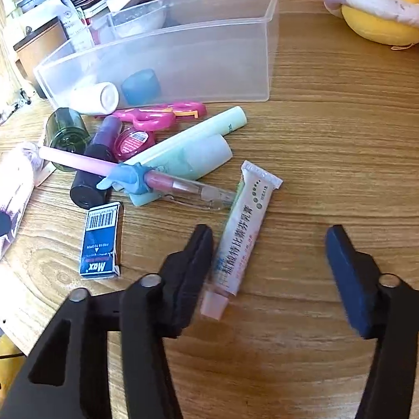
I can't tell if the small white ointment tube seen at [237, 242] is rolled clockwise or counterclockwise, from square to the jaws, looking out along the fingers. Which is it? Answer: Clockwise.
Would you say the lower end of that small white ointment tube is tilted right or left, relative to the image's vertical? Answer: Left.
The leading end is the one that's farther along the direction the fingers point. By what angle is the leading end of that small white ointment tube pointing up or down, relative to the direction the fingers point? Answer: Up by 45 degrees.
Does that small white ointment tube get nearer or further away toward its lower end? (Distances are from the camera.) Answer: Nearer.
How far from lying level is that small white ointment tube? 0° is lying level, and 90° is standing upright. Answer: 8 degrees.
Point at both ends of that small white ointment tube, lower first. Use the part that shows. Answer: [212, 318] and [263, 166]
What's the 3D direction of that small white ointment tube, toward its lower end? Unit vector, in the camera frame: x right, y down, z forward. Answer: [-0.36, 0.89, -0.28]
